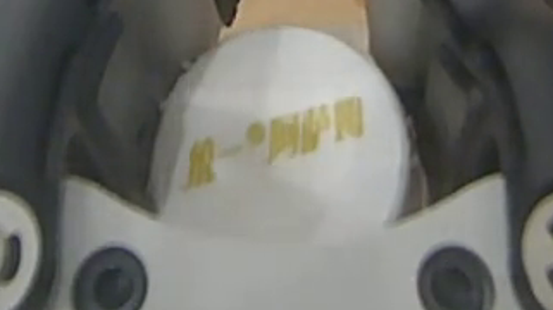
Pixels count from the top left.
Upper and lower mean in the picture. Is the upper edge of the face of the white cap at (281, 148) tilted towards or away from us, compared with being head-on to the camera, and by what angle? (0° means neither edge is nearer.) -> Away by 23 degrees.
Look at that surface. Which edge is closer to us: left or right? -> Right.
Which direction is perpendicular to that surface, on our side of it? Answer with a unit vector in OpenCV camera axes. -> [-0.19, -0.38, -0.90]
